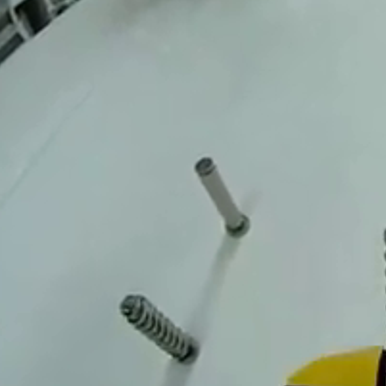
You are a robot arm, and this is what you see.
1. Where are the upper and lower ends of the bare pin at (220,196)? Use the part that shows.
(200,158) and (243,233)
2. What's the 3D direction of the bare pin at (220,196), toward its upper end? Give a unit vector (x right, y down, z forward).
x=-0.42, y=-0.64, z=-0.64
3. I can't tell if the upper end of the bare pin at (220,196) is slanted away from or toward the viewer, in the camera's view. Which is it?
Toward
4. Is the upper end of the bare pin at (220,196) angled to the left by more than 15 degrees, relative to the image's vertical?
Yes
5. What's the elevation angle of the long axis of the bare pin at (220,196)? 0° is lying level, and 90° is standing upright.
89 degrees
